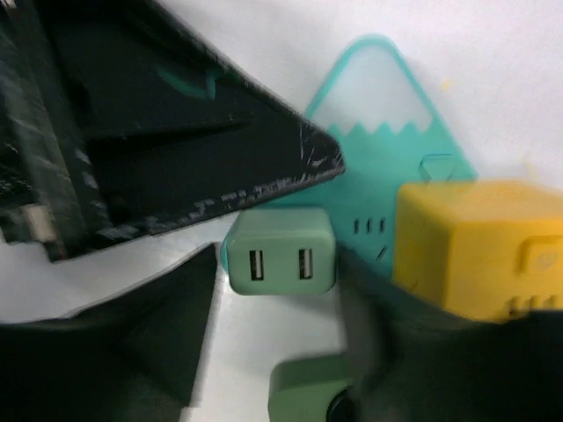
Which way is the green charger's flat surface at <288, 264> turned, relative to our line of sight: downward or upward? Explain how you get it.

Normal (right, down, forward): [0.02, 0.17, -0.99]
Result: down

